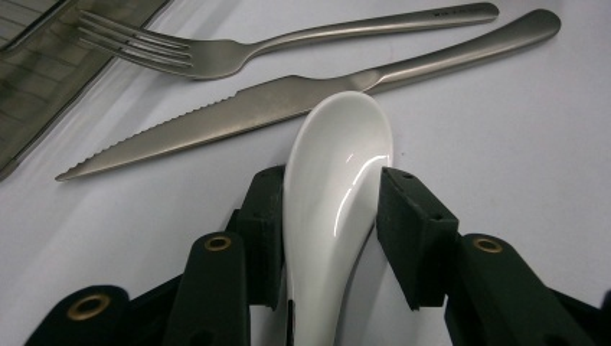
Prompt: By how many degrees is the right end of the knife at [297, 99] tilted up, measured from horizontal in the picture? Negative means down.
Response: 16

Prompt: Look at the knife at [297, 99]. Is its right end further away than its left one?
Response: yes

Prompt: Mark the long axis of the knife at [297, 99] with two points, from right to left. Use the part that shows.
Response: [560, 26] and [52, 169]

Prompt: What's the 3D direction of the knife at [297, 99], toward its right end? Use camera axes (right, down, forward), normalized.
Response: x=0.94, y=-0.30, z=0.16

